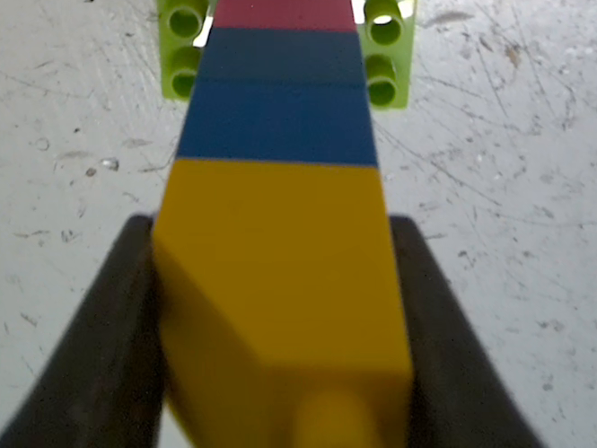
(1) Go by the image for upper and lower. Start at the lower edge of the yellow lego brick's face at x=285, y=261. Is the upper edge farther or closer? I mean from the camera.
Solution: farther
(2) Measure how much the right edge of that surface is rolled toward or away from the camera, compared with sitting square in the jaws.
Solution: 0°
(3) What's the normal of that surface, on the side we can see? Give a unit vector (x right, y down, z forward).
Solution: (0.03, -0.60, -0.80)
